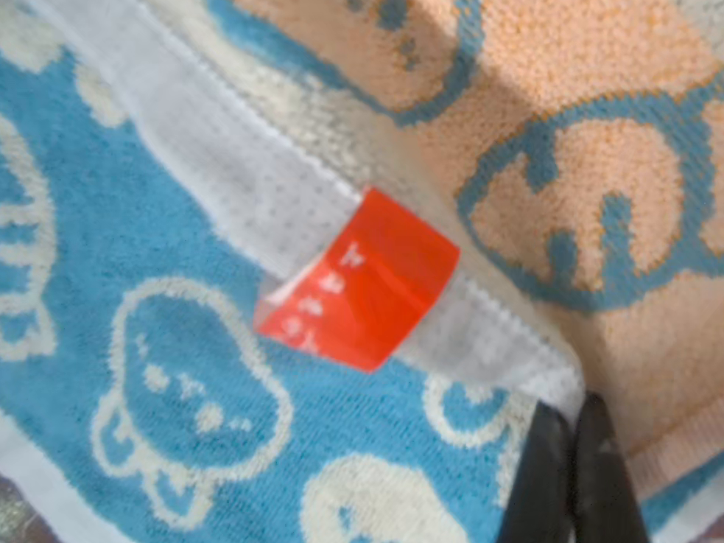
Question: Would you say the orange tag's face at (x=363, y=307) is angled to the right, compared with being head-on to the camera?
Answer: No.

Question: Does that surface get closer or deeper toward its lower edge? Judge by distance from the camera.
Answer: Deeper.

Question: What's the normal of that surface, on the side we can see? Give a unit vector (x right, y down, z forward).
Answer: [-0.37, 0.50, -0.78]

